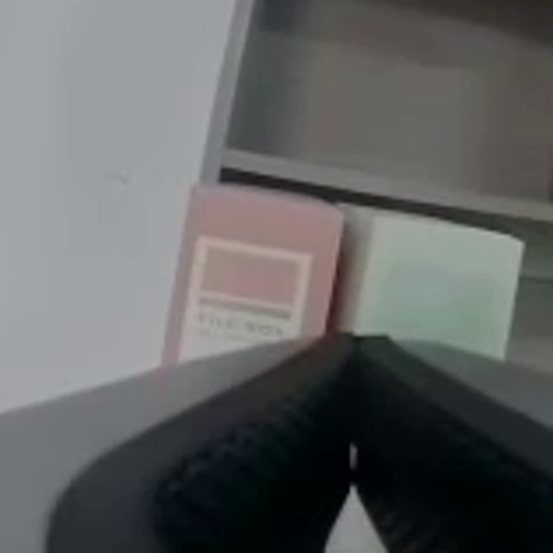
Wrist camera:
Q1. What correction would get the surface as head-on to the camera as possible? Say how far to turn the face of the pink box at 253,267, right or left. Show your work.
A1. Normal (right, down, forward): [-0.03, 0.14, -0.99]
Result: Turn it right by 4 degrees.

